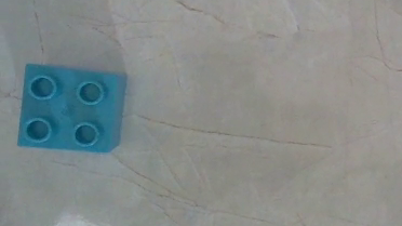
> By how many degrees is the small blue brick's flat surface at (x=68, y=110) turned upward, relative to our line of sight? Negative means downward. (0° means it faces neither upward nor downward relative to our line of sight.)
-2
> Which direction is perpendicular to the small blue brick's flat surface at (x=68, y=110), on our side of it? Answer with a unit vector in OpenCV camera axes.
[0.03, 0.04, -1.00]
